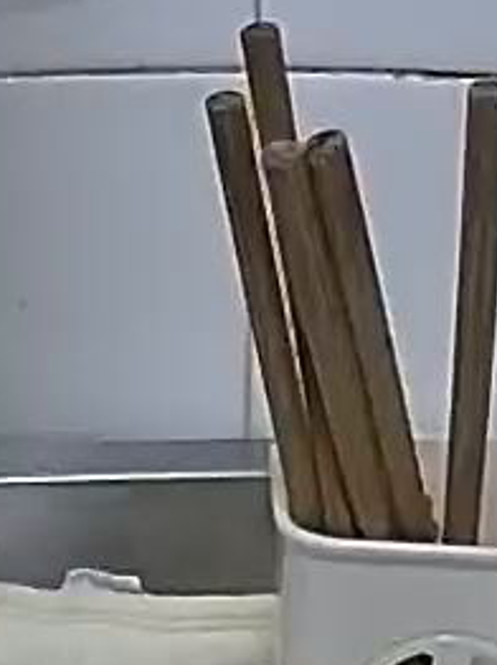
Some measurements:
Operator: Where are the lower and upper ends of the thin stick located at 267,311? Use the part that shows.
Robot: 314,532 and 219,91
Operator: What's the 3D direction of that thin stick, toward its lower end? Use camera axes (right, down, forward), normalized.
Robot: (0.18, 0.79, 0.59)
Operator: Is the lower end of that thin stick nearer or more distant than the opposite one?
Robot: more distant
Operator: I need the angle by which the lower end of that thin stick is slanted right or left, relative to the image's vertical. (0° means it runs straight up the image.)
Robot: right by 12 degrees
